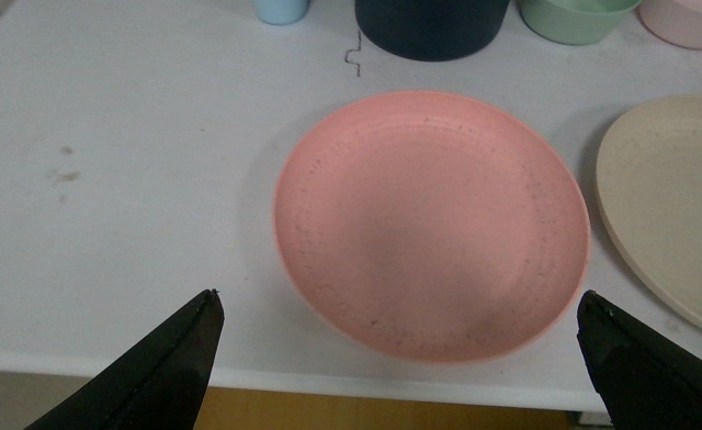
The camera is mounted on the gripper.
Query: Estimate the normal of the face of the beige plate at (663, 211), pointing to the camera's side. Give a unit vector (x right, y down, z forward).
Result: [-0.01, -0.52, -0.86]
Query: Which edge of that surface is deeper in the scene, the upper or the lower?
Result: Upper.
